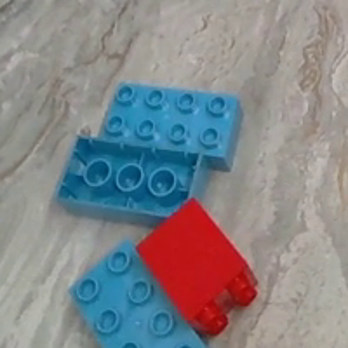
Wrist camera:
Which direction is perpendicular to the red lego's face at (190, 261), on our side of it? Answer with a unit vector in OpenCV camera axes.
[-0.23, -0.34, -0.91]
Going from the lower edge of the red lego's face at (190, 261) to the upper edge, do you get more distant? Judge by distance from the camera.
yes
